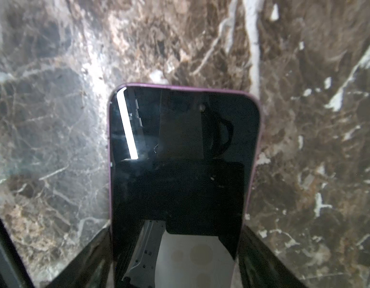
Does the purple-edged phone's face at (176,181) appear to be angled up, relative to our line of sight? no
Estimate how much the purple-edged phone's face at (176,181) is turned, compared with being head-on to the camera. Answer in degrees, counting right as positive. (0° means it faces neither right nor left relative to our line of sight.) 2
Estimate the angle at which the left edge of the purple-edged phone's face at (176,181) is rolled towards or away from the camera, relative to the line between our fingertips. towards the camera by 1°
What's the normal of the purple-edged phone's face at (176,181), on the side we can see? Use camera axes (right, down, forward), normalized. [0.09, 0.24, -0.97]
